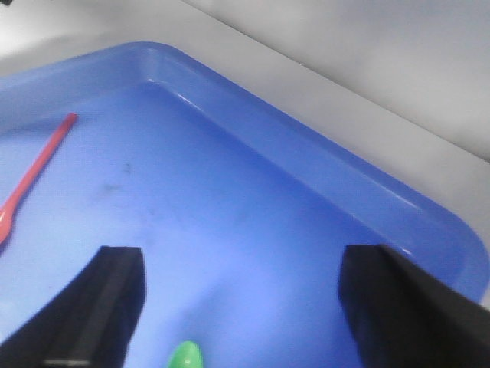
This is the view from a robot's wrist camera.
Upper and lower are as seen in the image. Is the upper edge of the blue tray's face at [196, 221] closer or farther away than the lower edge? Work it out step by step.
Normal (right, down, forward): [0.12, -0.69, -0.71]
Result: Farther away
